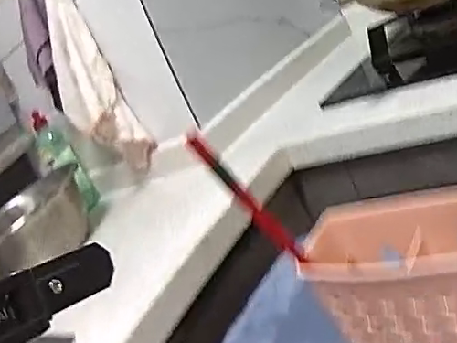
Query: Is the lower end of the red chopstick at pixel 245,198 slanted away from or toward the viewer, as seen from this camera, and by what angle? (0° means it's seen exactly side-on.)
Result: 12° away.
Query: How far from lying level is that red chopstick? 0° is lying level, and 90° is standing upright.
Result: 76°.
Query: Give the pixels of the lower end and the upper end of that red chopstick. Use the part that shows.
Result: 304,262 and 189,133
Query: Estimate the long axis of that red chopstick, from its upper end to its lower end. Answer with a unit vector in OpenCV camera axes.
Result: [0.66, 0.73, 0.16]
